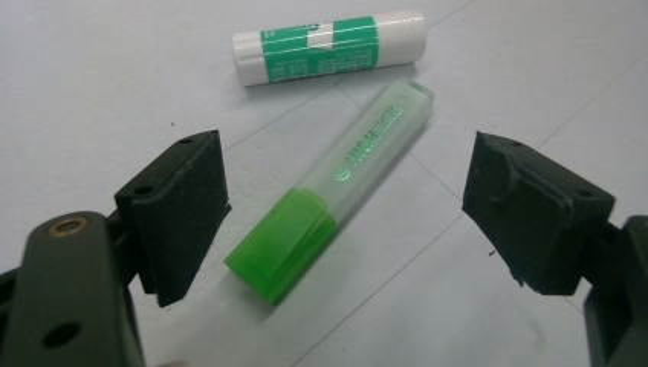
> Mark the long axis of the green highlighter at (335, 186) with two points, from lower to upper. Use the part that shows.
(249, 288) and (422, 84)
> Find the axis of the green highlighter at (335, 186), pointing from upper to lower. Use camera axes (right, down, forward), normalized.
(-0.61, 0.71, -0.36)
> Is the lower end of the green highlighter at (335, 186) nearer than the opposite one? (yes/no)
yes
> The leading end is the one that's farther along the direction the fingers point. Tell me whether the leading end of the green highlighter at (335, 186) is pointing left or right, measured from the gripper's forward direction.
right
